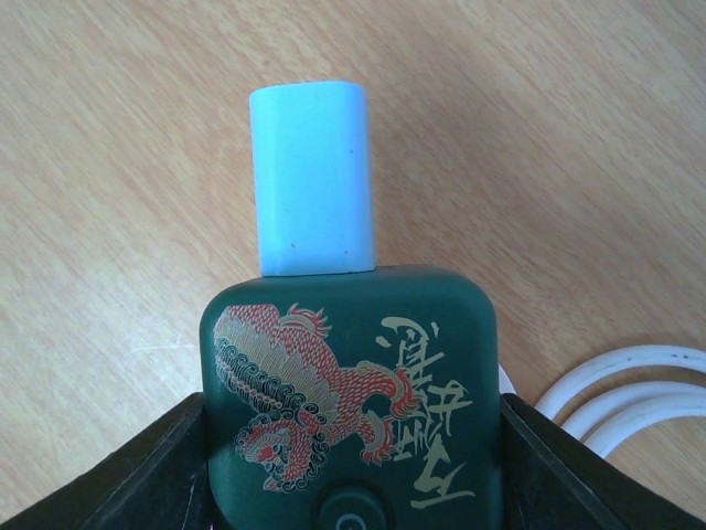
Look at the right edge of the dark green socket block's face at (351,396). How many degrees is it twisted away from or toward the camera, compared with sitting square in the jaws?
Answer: toward by 3 degrees
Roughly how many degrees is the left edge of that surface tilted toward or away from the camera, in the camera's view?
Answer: away by 4 degrees
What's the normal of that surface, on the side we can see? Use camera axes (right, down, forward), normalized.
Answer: (-0.06, 0.02, -1.00)
